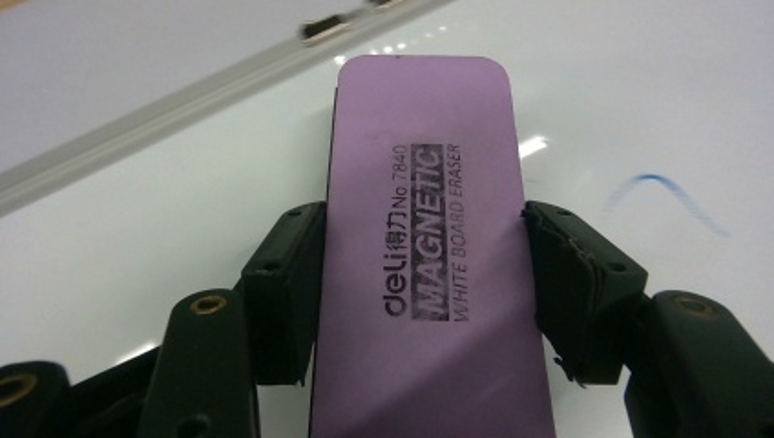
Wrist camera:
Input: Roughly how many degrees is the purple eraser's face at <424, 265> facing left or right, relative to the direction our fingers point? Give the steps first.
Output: Normal (right, down, forward): (0.03, -0.36, -0.93)
Fingers: (0.00, -0.32, 0.95)
Result: right by 2 degrees
